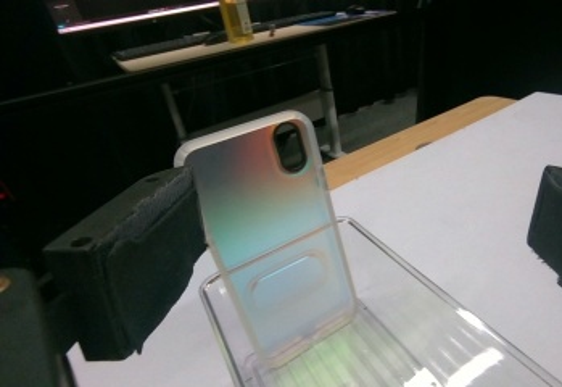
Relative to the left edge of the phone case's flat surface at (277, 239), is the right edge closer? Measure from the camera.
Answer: no
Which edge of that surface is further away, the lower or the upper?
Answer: lower
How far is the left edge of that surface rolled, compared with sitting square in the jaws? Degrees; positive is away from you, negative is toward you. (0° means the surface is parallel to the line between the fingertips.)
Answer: -31
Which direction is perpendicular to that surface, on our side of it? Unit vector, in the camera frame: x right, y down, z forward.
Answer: [0.37, 0.25, -0.89]
